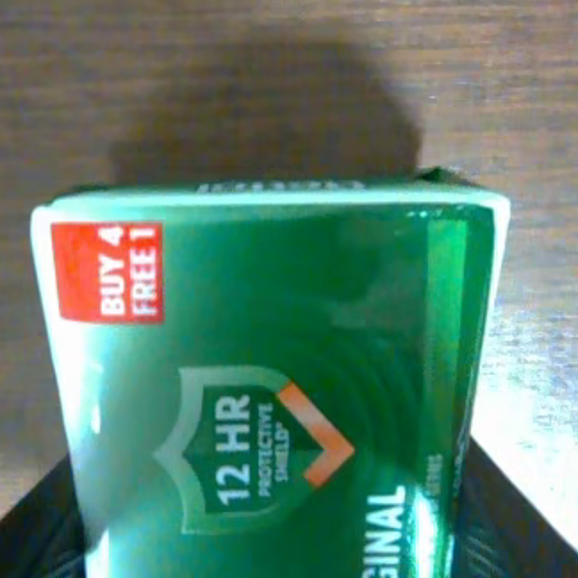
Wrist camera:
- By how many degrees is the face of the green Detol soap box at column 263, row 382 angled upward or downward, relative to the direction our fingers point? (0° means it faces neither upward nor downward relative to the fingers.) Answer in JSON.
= {"direction": "up", "degrees": 11}
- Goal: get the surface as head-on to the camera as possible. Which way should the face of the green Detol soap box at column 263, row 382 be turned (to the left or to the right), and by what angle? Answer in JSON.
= {"turn": "left", "degrees": 3}
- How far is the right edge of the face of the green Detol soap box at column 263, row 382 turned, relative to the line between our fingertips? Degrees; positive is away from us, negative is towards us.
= 1
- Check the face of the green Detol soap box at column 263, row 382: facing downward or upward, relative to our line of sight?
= down
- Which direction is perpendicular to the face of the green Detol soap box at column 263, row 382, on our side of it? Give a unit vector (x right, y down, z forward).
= [0.08, 0.30, -0.95]
